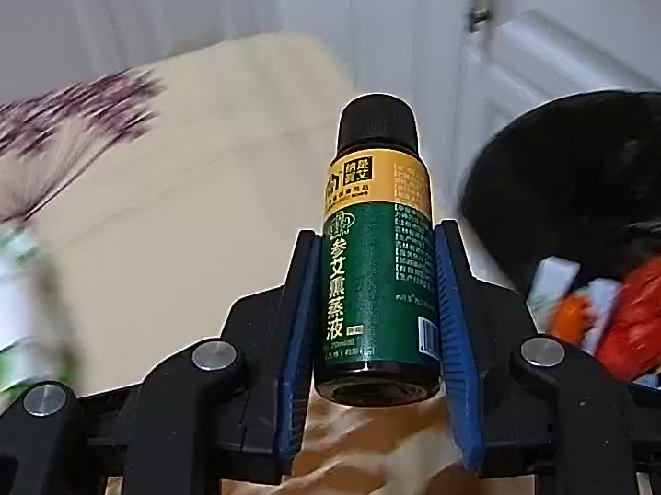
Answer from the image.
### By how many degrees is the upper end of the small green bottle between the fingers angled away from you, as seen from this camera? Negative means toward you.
37

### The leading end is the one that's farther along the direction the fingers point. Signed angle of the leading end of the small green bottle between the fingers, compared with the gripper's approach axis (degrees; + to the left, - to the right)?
0

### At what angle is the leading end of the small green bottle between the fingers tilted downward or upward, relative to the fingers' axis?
26 degrees up

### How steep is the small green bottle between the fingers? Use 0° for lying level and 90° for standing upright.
2 degrees

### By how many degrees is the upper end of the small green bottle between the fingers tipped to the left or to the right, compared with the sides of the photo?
1 degree left

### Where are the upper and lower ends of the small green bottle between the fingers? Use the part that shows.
x=378, y=94 and x=382, y=405

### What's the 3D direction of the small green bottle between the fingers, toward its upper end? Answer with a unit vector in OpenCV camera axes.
x=0.05, y=-0.83, z=0.56

